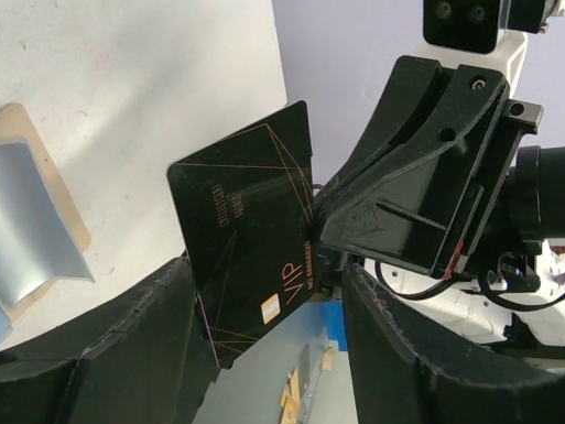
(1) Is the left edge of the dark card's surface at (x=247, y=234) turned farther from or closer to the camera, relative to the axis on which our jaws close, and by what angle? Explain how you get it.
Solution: Normal (right, down, forward): (0.66, 0.32, -0.68)
Line between the fingertips: (1.00, 0.01, -0.01)
Result: closer by 42 degrees
